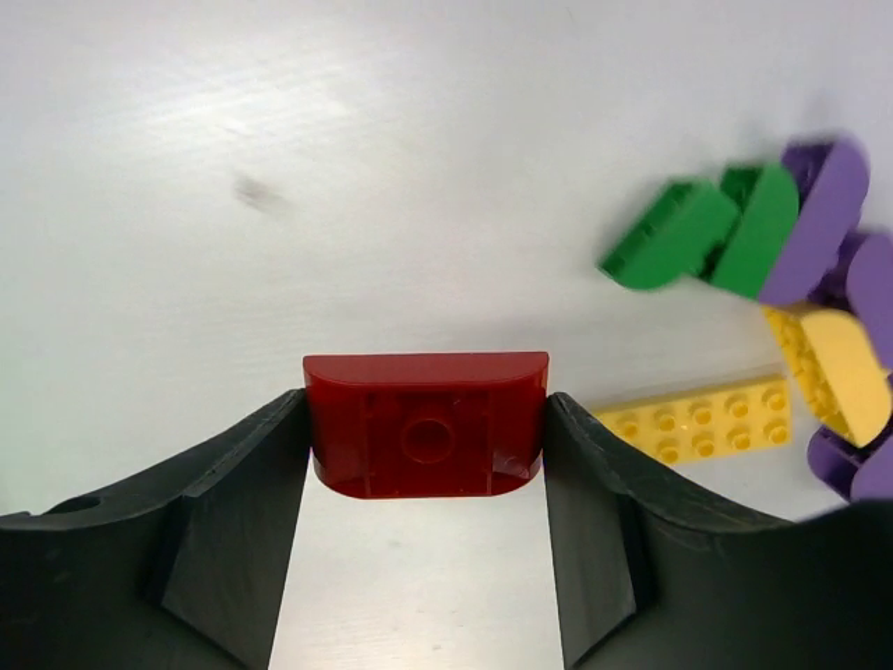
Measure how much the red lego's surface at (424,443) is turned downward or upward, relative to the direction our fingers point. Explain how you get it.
Normal (right, down, forward): [0.02, 0.38, -0.93]
Fingers: [0.00, -0.76, 0.65]
Result: Up by 27°.

